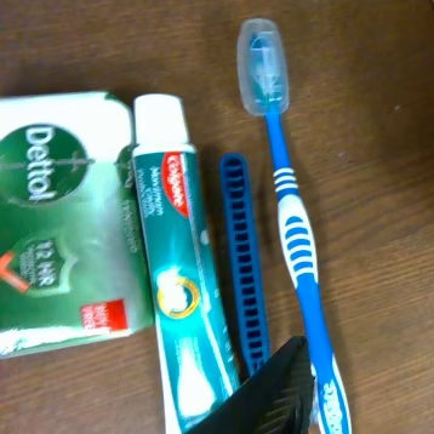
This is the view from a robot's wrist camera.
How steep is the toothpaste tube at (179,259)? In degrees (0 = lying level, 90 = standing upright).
4°
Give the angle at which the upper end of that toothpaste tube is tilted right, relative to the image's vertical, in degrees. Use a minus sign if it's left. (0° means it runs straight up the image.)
-8
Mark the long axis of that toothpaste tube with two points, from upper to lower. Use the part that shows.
(155,95) and (204,425)
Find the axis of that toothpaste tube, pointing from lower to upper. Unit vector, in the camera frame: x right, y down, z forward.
x=-0.13, y=-0.99, z=0.01
